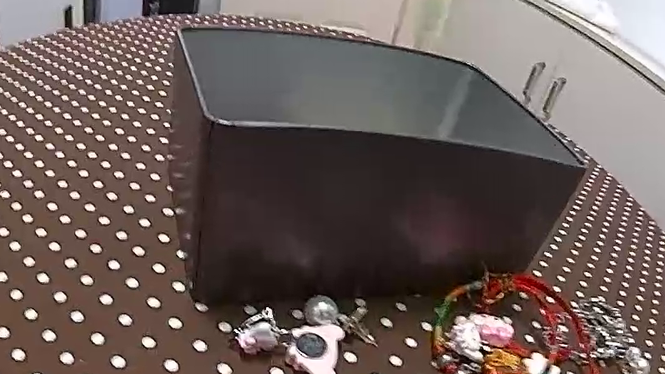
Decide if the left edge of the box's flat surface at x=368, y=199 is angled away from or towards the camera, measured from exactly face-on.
towards the camera
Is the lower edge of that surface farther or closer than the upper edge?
farther
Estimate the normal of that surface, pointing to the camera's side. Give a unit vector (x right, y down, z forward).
[0.31, 0.58, -0.76]
